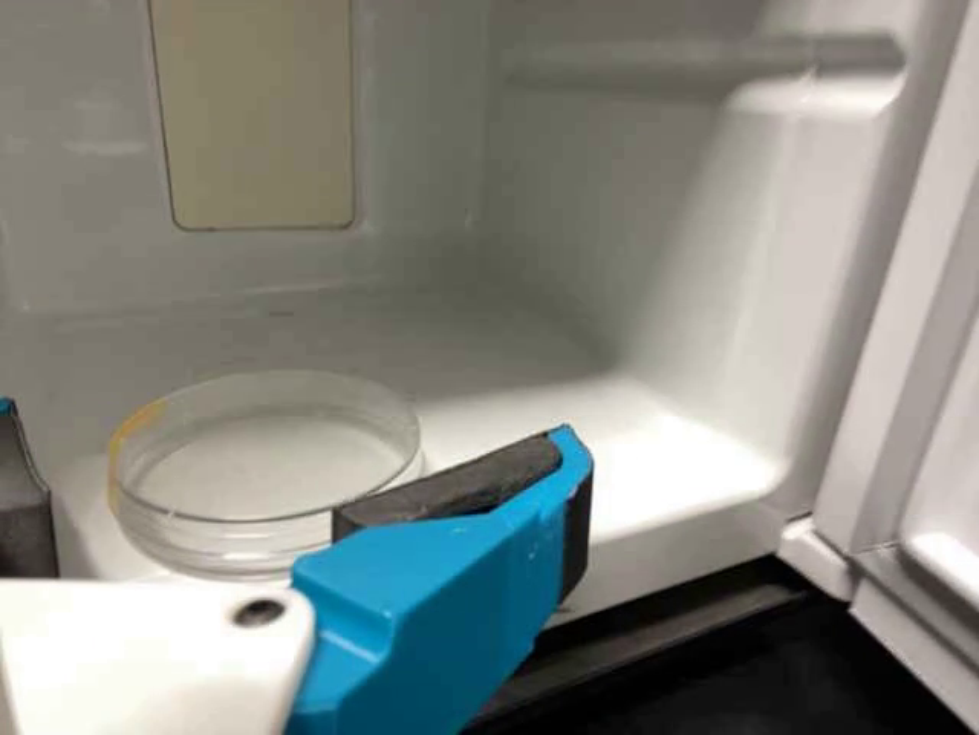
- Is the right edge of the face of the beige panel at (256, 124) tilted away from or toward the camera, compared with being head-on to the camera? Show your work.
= Normal (right, down, forward): x=0.43, y=0.40, z=-0.81
Result: away
